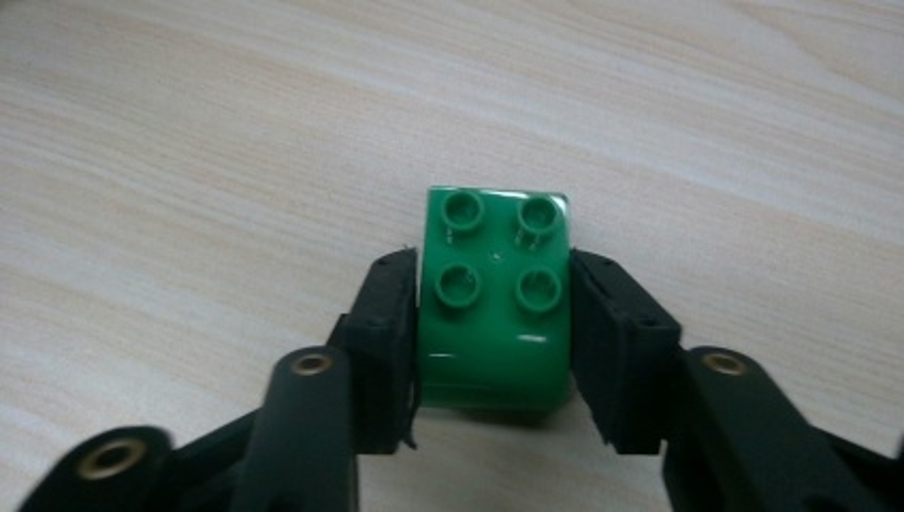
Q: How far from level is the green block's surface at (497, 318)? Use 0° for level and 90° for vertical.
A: 4°.
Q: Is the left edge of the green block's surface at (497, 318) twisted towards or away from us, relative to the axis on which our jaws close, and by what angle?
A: Towards us by 1°.
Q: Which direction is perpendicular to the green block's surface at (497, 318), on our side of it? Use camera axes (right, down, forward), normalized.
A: [0.03, -0.25, -0.97]
